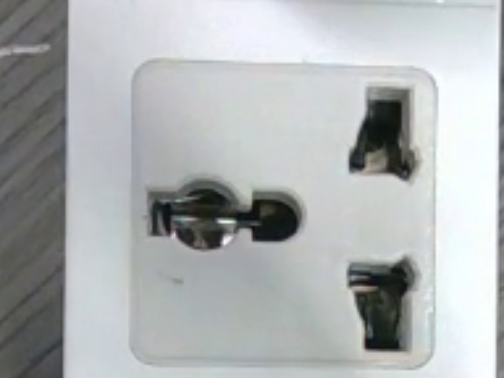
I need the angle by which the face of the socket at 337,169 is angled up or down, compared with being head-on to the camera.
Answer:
Up by 12 degrees.
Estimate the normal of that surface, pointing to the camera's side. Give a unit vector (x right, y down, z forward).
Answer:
x=0.03, y=-0.19, z=-0.98
